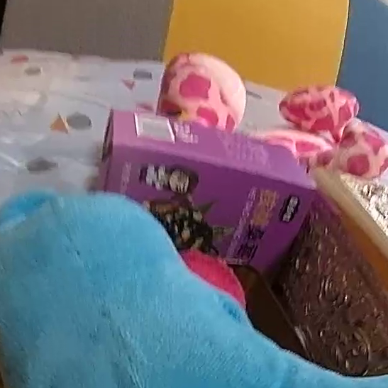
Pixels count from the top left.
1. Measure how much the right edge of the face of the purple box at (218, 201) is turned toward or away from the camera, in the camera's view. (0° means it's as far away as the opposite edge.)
13° away
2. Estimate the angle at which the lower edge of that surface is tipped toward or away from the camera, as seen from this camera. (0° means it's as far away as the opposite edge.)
27° away
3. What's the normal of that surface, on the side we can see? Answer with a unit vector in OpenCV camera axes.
x=0.16, y=0.43, z=-0.89
